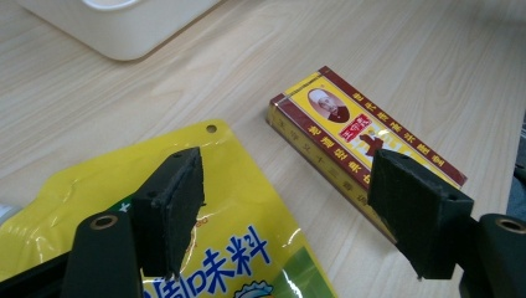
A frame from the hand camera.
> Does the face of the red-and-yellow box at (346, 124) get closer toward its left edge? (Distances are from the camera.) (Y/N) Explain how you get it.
Normal (right, down, forward): (0.12, -0.51, -0.85)
Result: Y
